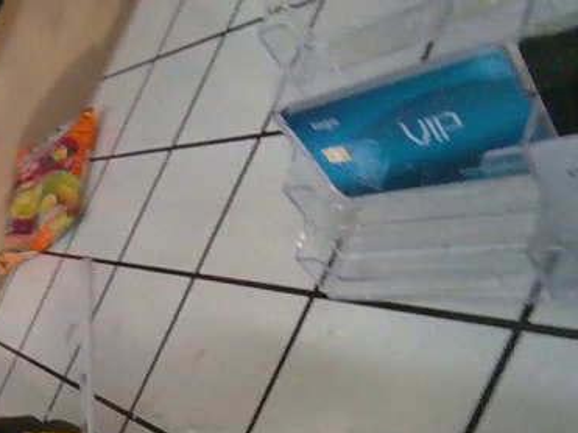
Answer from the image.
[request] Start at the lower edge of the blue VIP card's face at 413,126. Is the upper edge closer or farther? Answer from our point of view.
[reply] Closer
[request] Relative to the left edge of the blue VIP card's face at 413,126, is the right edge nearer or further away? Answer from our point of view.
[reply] Nearer
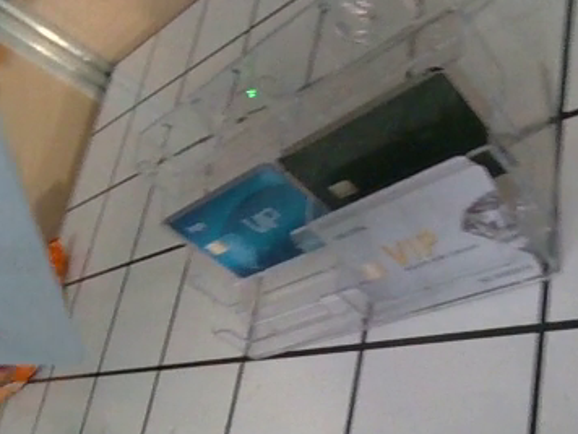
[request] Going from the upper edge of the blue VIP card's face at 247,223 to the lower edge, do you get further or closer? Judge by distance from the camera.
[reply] Further
